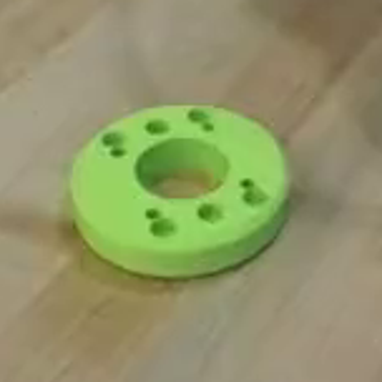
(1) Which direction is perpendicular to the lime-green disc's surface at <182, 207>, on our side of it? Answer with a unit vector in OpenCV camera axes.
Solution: [-0.03, -0.71, -0.70]
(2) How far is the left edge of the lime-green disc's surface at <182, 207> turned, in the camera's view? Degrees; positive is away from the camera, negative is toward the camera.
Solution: 3
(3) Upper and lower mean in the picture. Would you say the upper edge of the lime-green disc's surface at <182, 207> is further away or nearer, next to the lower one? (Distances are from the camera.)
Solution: Further away.
